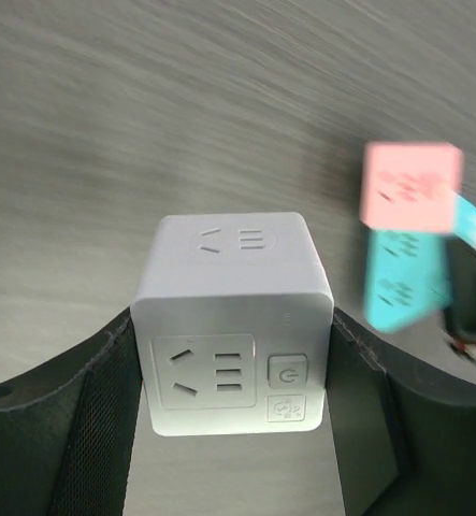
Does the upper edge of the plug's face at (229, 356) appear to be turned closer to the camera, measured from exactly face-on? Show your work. Normal (right, down, forward): [0.02, 0.40, -0.91]
Result: yes
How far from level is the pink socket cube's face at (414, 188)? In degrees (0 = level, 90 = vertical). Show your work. Normal (right, down, forward): [-0.26, 0.14, -0.95]
Up: [0.48, 0.20, -0.85]
Result: 44 degrees
